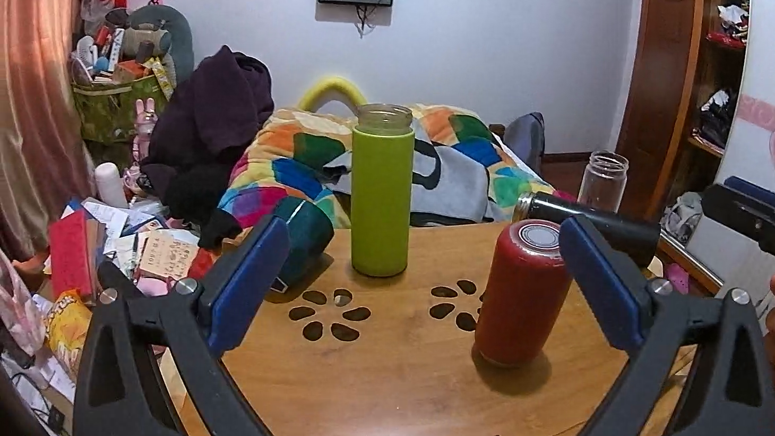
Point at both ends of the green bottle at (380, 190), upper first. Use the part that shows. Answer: (384, 104) and (378, 276)
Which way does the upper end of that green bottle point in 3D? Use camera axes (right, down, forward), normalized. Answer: x=0.04, y=-0.87, z=-0.49
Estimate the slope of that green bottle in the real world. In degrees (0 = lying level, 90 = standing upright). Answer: 89°
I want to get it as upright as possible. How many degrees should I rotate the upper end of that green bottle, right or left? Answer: 0°
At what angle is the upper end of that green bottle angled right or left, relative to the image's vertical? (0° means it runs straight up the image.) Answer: 2° right
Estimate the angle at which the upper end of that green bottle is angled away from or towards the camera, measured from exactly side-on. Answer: 27° towards
